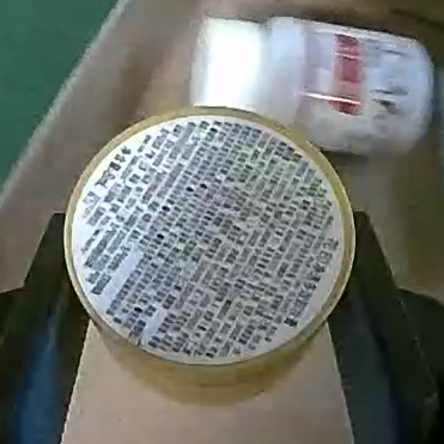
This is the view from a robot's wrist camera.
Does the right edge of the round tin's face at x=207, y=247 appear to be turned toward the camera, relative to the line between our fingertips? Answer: yep
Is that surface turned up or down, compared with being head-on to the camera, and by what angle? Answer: 29 deg up
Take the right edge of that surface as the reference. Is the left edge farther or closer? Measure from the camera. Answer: farther
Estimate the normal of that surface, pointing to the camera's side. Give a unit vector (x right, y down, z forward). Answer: [-0.12, -0.51, -0.85]
